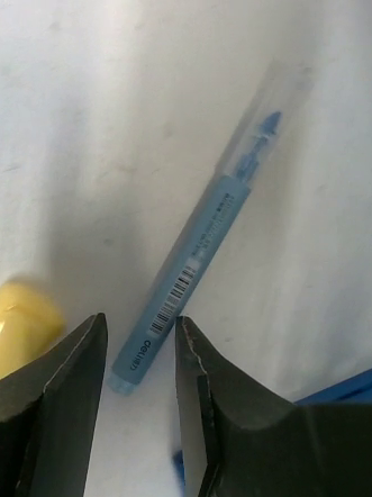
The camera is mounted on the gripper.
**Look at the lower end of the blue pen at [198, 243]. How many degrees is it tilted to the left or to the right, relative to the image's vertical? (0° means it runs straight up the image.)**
28 deg left.

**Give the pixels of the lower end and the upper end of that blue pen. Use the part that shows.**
[117, 391] and [284, 82]

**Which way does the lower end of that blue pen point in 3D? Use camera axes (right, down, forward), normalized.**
x=-0.47, y=0.88, z=0.01

